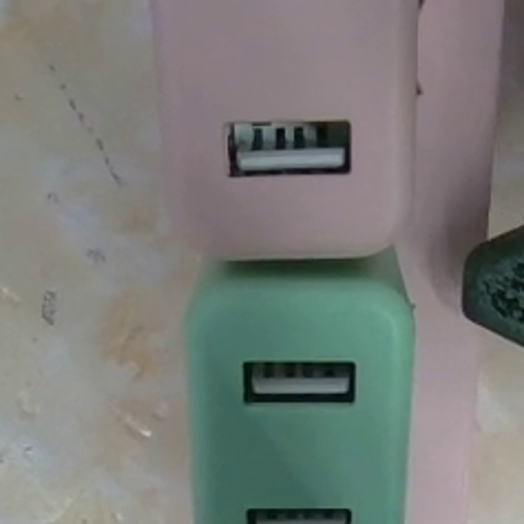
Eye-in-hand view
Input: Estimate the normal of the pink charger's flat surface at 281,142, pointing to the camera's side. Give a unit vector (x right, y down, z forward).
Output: [-0.04, 0.20, -0.98]
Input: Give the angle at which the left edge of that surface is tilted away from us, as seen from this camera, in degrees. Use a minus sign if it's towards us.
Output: 1
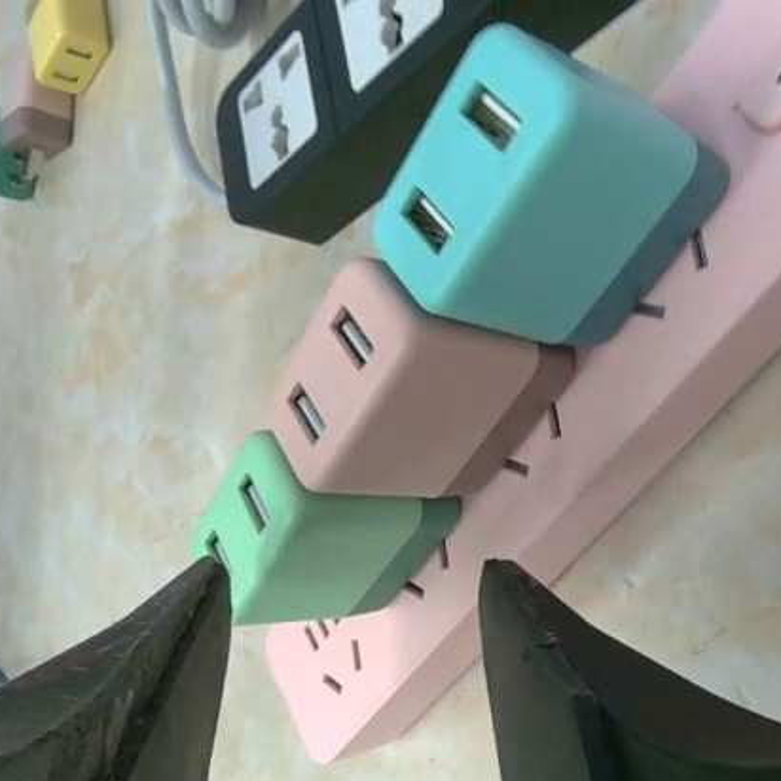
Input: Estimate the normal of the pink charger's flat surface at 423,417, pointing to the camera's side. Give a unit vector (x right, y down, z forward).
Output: [0.43, 0.64, -0.64]
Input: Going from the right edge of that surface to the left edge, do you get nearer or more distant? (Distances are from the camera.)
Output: nearer
